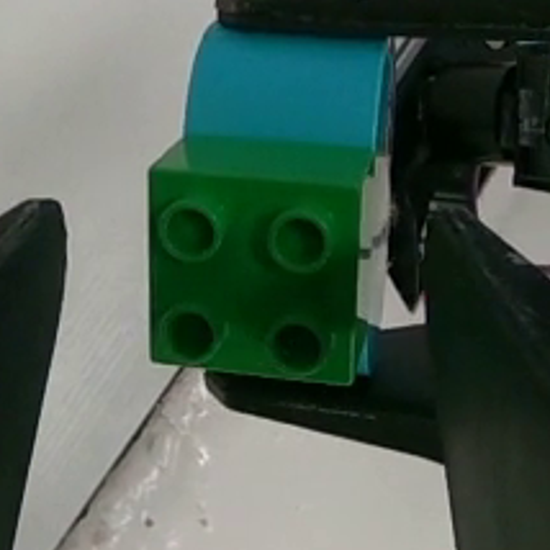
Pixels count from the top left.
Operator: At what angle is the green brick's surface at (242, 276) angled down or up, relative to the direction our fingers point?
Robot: 40 deg up
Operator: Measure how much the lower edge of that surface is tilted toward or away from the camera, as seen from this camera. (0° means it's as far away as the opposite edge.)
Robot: 20 deg away from the camera
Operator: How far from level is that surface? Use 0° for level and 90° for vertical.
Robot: 57 deg
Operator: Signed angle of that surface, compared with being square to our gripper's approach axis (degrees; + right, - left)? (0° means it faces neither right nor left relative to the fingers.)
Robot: -12
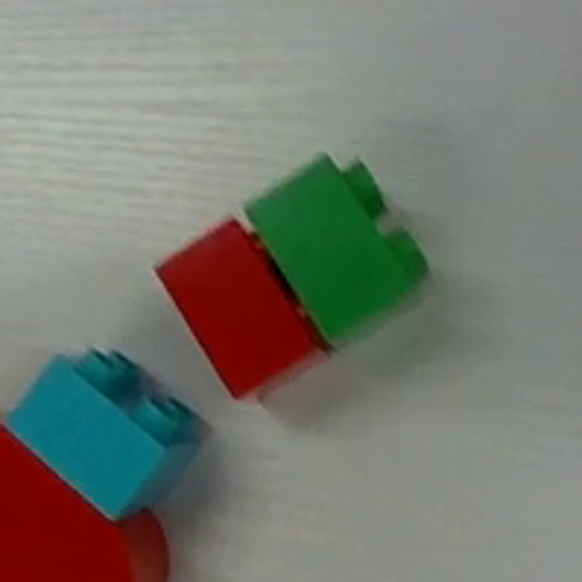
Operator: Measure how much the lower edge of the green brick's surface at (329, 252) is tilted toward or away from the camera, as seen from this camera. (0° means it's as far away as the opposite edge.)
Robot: 8 deg toward the camera
